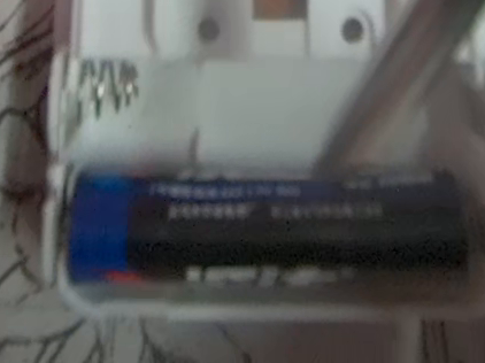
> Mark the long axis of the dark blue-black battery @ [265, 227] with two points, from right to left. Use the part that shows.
[468, 226] and [65, 227]
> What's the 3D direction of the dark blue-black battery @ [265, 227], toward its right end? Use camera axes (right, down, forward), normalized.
[1.00, 0.00, -0.04]
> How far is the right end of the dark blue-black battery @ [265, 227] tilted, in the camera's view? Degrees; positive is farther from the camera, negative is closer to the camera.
-1
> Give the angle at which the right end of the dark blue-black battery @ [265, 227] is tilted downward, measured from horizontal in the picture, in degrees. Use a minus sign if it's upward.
0
